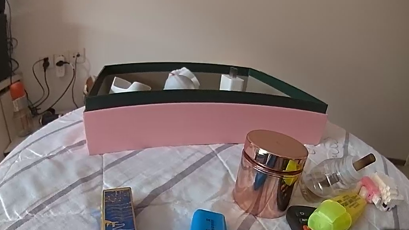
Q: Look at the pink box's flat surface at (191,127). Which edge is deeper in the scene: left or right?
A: The right edge.
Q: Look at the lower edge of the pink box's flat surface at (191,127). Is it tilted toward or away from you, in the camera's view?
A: Away from me.
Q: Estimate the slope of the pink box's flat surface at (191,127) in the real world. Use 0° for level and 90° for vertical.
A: 89 degrees.
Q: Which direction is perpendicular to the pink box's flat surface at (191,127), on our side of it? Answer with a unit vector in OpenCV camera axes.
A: x=0.29, y=0.30, z=-0.91
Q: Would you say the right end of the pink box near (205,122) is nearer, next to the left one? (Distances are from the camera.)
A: No.
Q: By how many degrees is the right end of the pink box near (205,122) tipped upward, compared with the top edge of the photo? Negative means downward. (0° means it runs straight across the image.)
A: 3
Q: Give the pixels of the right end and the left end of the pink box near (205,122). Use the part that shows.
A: (326,124) and (85,137)
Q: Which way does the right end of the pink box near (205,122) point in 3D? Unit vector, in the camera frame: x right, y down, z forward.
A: x=0.96, y=-0.04, z=0.29
